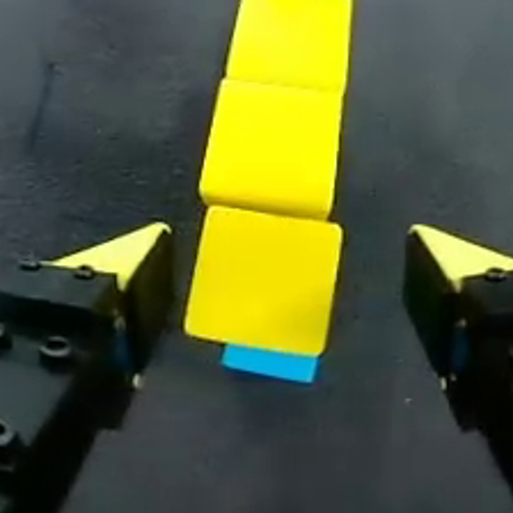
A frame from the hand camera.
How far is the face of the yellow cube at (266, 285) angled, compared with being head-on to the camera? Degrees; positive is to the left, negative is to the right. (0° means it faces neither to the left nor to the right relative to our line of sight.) 1
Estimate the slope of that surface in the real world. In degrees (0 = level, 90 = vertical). 2°
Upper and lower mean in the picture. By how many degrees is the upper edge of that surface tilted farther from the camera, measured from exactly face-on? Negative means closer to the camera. 4
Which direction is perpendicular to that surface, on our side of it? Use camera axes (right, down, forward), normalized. (-0.04, -0.13, -0.99)
